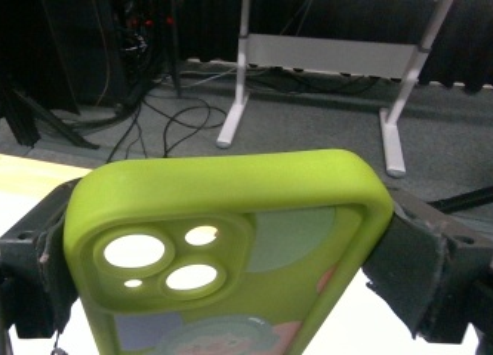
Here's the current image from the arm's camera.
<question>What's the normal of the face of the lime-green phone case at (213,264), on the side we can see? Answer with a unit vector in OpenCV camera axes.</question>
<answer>[0.28, 0.59, -0.76]</answer>
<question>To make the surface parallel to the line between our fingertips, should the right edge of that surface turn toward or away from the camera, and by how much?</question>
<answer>Turn it 8 deg toward the camera.</answer>
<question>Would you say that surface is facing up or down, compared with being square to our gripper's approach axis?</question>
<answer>Down.</answer>
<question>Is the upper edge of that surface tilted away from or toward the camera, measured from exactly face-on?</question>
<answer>Toward the camera.</answer>
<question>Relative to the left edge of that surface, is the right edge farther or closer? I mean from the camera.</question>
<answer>Farther.</answer>
